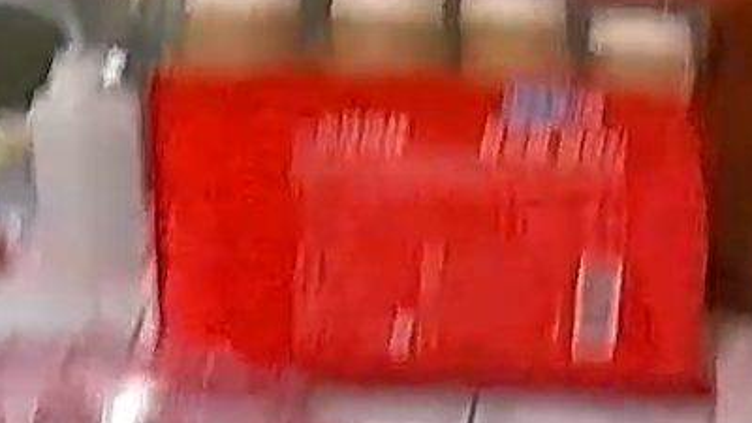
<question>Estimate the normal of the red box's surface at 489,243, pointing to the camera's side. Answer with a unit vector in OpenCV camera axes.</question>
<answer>[0.16, 0.14, -0.98]</answer>
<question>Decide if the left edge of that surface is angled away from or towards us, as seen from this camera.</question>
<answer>Towards.</answer>
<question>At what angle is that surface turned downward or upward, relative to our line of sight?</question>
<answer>Down by 10 deg.</answer>
